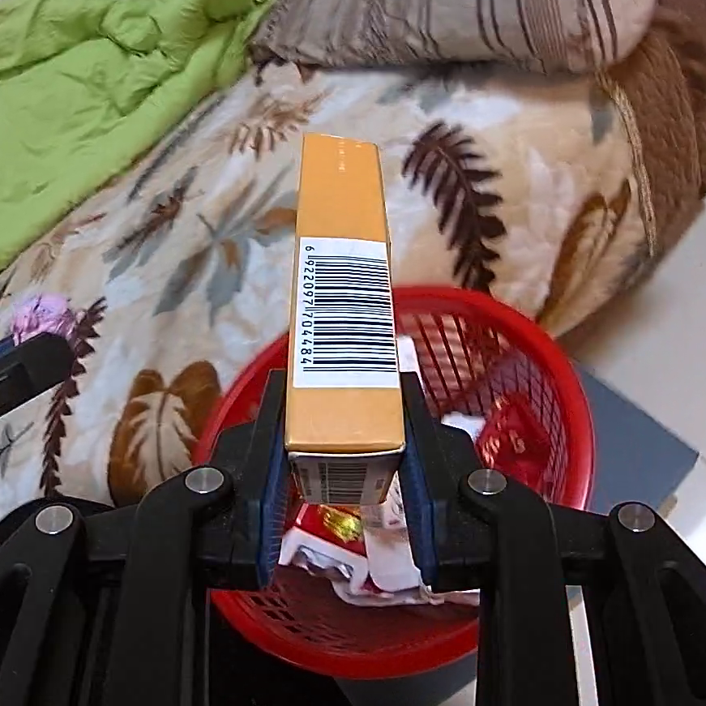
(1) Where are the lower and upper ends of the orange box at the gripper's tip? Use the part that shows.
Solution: <348, 504> and <338, 133>
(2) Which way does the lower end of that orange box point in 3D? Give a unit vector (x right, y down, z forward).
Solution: (0.03, 0.88, -0.48)
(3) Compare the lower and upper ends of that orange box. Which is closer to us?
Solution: The lower end
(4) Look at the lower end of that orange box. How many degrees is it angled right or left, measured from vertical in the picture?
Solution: Right by 2 degrees
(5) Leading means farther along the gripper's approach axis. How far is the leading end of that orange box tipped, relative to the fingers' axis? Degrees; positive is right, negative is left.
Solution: -1
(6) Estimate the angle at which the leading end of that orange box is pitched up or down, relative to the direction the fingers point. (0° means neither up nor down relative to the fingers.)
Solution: Up by 35 degrees
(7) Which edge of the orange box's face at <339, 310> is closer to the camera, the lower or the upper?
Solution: The lower edge
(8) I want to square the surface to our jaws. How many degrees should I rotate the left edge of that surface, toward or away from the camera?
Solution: Turn it away from the camera by 4 degrees
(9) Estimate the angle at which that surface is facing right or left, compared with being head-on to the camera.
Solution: Right by 6 degrees
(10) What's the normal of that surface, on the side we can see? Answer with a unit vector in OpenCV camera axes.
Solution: (0.10, -0.48, -0.87)
